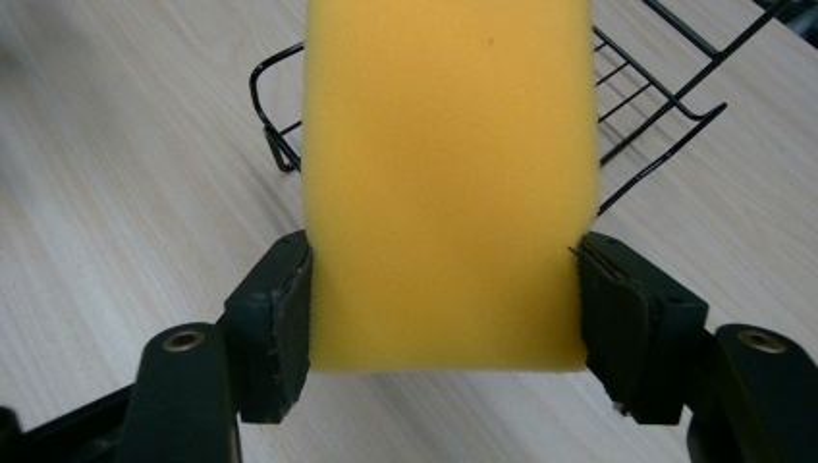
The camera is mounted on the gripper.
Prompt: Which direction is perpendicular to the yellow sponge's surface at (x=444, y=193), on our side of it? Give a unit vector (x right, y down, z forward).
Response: (-0.01, -0.06, -1.00)

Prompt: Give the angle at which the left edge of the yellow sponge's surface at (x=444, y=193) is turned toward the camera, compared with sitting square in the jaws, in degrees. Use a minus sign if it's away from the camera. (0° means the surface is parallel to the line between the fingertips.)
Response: -1

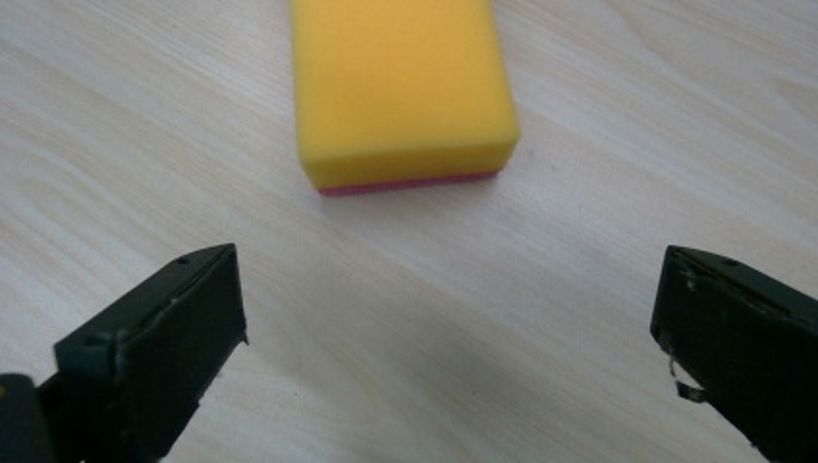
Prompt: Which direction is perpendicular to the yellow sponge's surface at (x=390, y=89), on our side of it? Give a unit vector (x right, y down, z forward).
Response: (0.03, -0.24, -0.97)

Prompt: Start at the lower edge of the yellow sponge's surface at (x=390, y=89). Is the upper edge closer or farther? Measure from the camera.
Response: farther

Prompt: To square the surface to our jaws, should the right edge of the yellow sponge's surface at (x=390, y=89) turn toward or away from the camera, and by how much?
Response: turn it toward the camera by 1 deg

